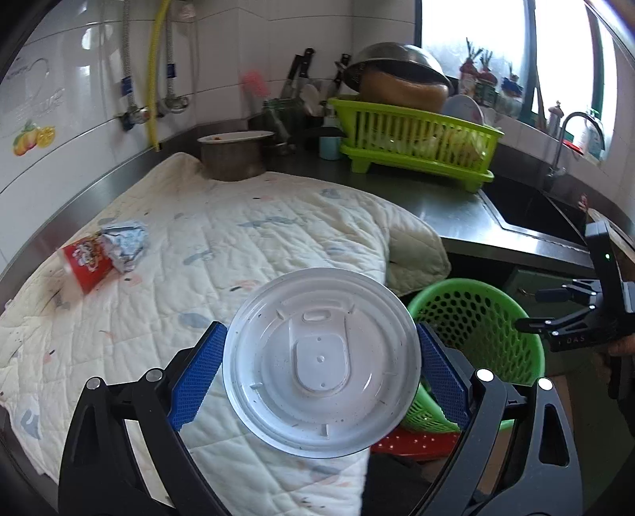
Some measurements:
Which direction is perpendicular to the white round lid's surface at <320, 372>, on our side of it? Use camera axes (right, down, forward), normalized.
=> (-0.07, -0.49, -0.87)
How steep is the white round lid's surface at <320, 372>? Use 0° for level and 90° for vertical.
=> 20 degrees
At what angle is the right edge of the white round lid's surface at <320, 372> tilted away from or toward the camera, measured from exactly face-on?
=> toward by 3 degrees
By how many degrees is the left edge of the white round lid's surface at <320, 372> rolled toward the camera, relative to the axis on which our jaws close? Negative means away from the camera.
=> -4
